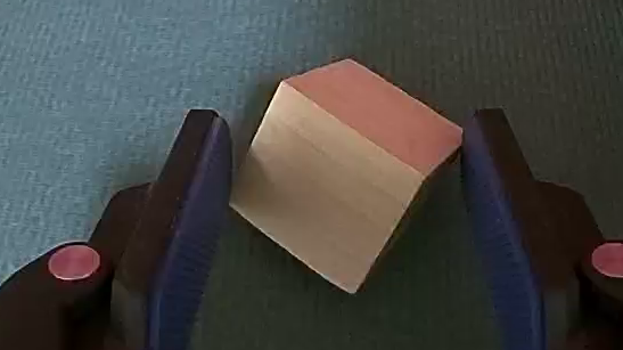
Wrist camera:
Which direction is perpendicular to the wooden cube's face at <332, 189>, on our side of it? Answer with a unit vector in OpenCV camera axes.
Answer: (-0.46, 0.28, -0.84)
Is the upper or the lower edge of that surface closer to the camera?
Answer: the upper edge
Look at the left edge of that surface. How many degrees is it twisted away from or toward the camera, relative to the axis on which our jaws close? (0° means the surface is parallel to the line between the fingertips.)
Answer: away from the camera by 25 deg
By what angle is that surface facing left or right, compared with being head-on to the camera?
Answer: left by 27 deg
